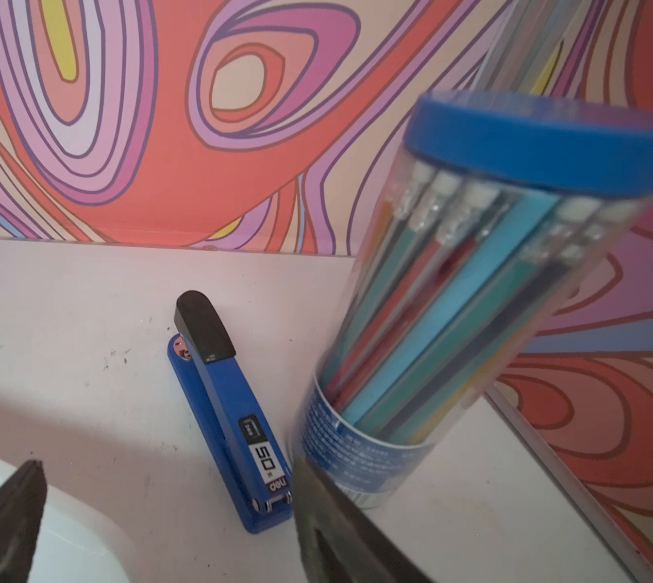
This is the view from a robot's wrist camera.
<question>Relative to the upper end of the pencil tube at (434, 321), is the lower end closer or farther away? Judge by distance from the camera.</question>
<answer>Farther away.</answer>
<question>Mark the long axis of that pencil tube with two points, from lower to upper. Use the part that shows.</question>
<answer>(347, 420) and (546, 192)</answer>
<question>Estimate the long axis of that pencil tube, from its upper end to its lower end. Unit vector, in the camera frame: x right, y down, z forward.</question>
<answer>x=-0.36, y=0.73, z=0.58</answer>
